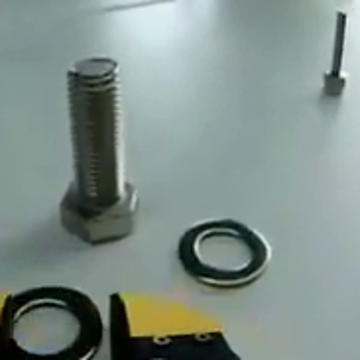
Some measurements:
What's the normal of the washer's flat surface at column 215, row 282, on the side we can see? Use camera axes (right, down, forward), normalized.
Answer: [0.07, -0.82, -0.57]
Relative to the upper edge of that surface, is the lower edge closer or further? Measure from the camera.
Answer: Closer
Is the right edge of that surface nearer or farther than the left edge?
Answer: Farther
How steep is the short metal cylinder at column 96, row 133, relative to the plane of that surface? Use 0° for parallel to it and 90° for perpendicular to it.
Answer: 87 degrees
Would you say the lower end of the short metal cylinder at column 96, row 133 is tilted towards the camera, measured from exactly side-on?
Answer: No
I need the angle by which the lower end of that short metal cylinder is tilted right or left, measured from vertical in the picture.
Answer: Right by 5 degrees
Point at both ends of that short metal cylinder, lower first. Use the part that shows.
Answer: column 102, row 208 and column 89, row 59
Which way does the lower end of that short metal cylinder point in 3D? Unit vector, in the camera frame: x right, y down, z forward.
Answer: [-0.02, 0.83, 0.56]
